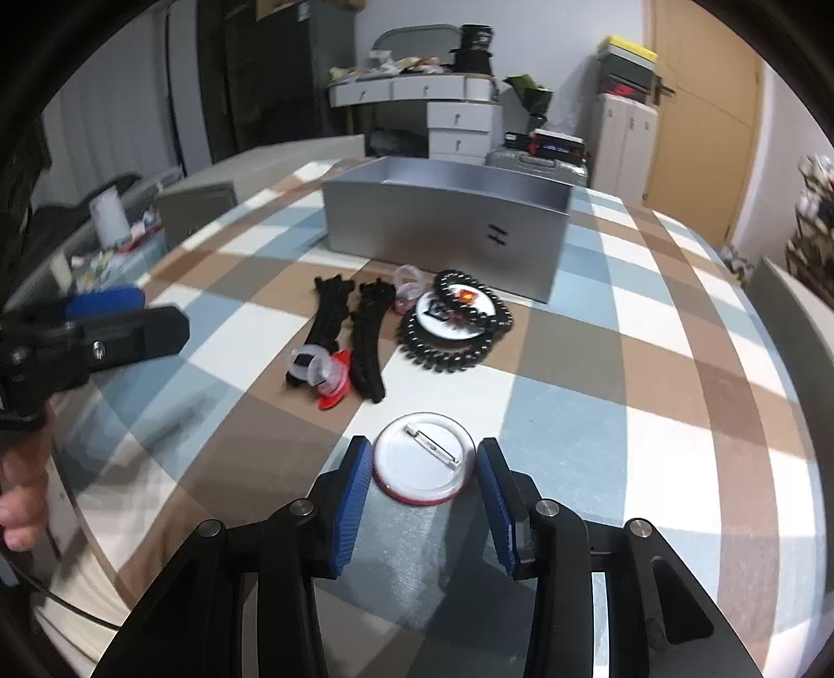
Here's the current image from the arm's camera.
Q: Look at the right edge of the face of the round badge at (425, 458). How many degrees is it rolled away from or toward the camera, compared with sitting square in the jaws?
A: 0°.
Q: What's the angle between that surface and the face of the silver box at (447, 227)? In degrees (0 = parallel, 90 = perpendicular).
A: 90°.
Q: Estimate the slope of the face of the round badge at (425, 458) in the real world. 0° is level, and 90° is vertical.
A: 1°.
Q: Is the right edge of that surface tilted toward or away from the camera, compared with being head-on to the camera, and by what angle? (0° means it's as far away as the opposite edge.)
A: 0°.
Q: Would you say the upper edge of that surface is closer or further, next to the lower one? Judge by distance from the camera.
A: Further.
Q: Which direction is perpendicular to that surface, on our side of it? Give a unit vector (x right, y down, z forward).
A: [-0.02, -0.75, -0.67]
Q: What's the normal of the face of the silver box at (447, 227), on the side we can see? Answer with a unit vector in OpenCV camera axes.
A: [-0.45, 0.60, -0.66]
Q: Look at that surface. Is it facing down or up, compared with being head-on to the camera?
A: Down.
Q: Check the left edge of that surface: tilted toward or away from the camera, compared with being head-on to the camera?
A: Away from the camera.
